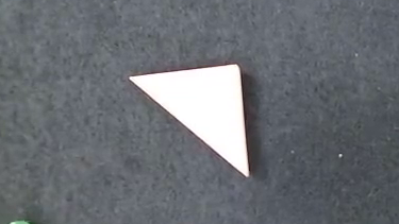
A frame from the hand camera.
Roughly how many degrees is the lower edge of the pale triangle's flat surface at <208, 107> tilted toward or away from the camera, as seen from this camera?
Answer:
toward by 8°
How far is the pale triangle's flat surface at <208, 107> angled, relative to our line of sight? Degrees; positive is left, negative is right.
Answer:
9
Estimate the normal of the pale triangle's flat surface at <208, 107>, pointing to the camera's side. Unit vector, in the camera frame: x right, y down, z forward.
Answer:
(-0.17, -0.13, -0.98)
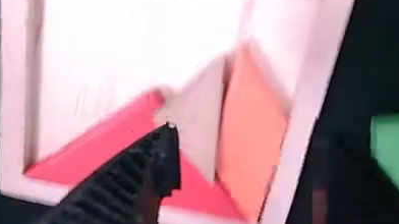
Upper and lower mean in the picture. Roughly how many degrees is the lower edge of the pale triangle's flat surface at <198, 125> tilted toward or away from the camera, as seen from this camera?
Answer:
away by 23°
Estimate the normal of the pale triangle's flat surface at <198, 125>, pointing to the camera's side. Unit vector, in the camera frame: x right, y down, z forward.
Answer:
(-0.05, 0.37, -0.93)
